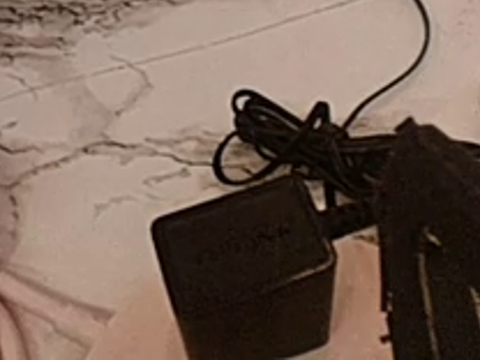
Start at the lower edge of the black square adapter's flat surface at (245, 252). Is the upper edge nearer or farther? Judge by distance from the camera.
Farther

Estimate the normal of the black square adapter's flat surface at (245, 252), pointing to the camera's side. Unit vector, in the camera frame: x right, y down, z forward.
(-0.11, -0.55, -0.83)

